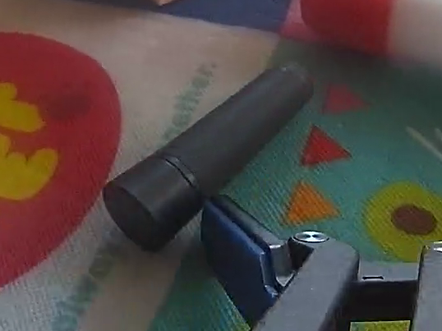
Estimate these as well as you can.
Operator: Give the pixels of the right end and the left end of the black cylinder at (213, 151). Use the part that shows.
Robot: (303, 67) and (121, 231)
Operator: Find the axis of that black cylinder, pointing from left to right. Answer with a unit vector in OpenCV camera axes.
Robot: (0.57, -0.53, 0.63)
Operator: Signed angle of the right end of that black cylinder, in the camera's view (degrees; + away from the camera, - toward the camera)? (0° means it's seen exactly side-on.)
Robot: 41
